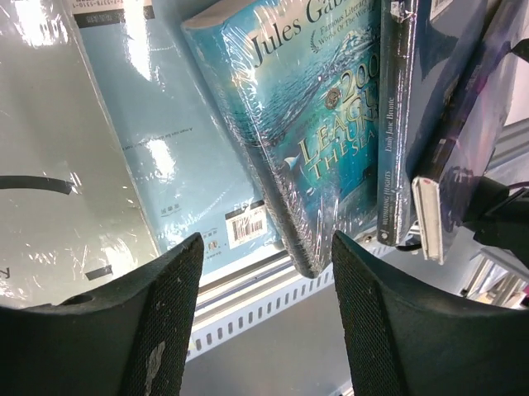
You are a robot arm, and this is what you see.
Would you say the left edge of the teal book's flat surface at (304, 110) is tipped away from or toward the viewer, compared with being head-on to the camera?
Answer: toward
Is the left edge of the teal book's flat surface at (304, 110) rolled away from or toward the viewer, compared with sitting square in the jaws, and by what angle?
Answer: toward by 41°
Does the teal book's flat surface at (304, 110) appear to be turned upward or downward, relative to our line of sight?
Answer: down
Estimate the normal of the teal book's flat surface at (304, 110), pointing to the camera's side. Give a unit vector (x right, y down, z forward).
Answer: (0.65, 0.41, -0.64)
